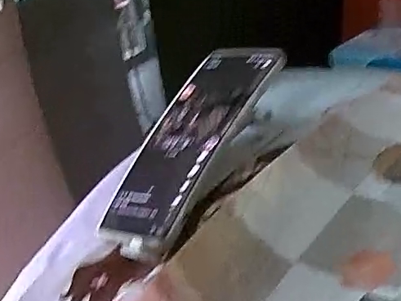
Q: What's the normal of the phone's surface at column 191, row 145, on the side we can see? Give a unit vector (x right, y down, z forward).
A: x=-0.44, y=-0.61, z=-0.66
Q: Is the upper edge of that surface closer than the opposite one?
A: no
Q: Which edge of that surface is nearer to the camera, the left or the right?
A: the right edge
